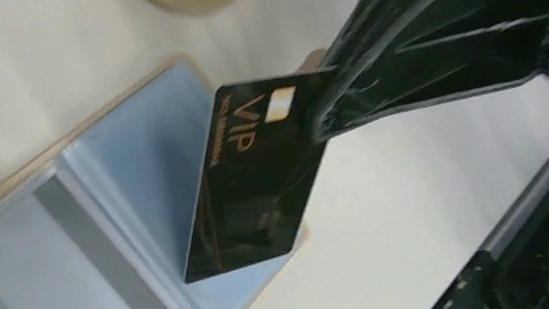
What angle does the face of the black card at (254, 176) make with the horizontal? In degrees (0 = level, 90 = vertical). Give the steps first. Normal (right, down, forward): x=0.51, y=0.54, z=-0.67
Up: x=0.63, y=-0.30, z=-0.72
Result: 50°.
